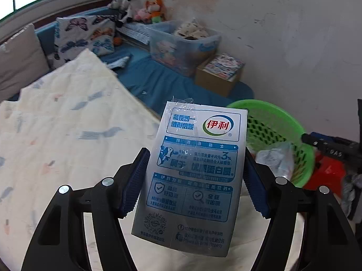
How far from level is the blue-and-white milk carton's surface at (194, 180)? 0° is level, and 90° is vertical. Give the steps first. Normal (right, down, forward): [-0.19, -0.40, -0.90]
Up: [0.06, -0.59, -0.81]
Result: 19°.
